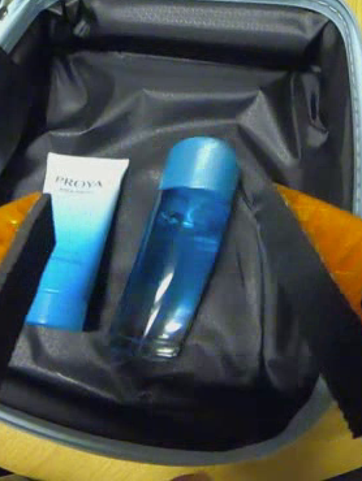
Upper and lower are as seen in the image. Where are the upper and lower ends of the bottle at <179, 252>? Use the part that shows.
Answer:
<212, 138> and <141, 360>
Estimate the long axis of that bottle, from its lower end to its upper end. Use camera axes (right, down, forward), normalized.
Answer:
x=0.24, y=-0.97, z=0.03
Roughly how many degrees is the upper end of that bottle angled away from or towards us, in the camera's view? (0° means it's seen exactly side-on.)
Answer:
0°.
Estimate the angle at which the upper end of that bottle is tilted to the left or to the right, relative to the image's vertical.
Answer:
18° right.
